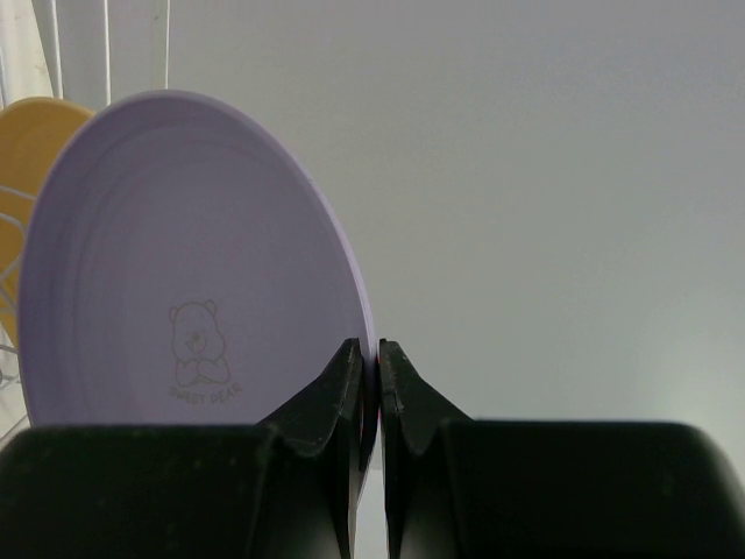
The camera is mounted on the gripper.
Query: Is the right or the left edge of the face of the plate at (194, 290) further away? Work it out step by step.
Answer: Normal (right, down, forward): [-0.31, 0.11, -0.94]
Result: left
